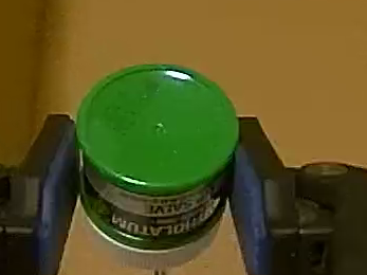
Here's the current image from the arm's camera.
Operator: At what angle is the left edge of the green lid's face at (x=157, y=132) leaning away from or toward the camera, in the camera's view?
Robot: 0°.
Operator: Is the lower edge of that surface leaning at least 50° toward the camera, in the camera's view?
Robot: No.
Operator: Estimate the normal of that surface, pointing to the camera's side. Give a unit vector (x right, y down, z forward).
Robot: (0.03, -0.61, -0.79)
